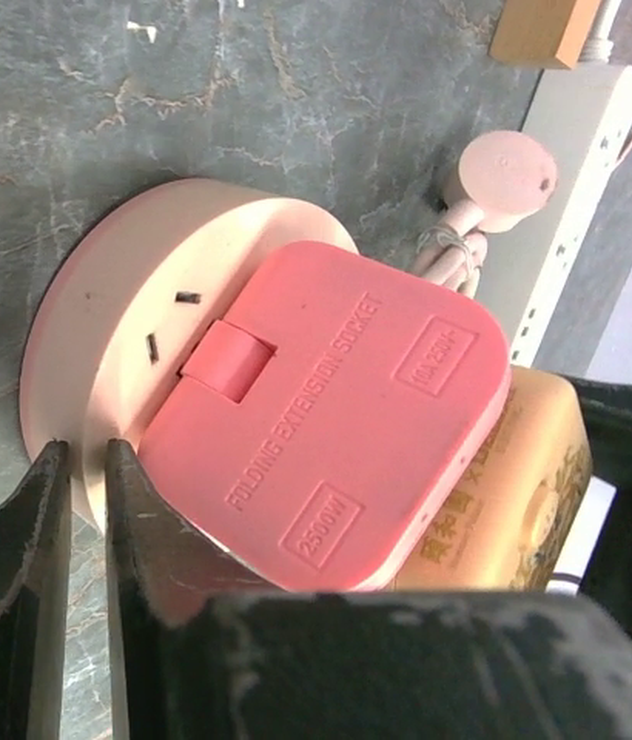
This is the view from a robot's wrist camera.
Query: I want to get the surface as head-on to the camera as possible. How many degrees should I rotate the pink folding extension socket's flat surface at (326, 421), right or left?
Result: turn it right by 3°
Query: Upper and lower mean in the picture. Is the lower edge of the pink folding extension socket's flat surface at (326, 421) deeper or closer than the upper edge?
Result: closer
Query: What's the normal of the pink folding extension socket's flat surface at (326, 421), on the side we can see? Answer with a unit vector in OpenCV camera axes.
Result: x=-0.07, y=-0.37, z=-0.93
